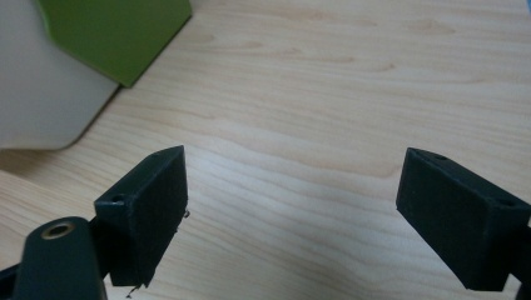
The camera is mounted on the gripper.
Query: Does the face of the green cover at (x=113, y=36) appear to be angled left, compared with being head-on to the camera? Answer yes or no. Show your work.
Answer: Normal (right, down, forward): (0.94, 0.23, -0.24)
Result: no
